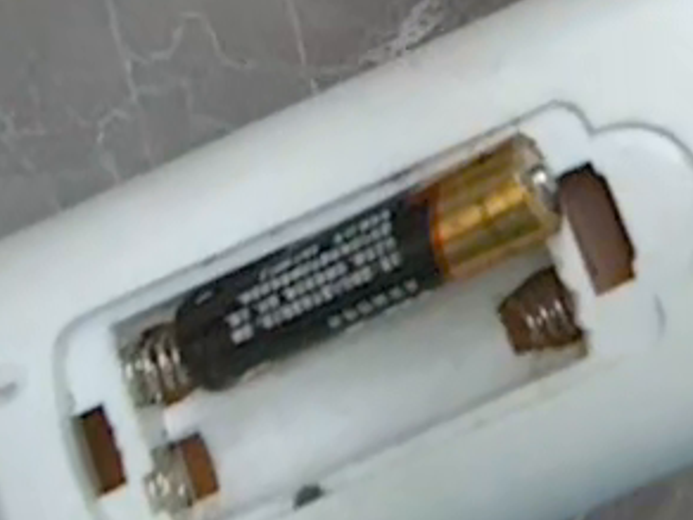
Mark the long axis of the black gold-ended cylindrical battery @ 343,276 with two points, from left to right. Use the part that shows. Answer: 126,376 and 551,180
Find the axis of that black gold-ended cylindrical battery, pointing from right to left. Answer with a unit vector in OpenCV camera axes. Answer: [-0.88, 0.37, 0.29]
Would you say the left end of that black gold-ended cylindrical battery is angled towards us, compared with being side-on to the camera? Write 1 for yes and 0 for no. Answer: 0
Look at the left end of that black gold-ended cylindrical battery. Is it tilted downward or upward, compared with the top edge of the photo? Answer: Down.
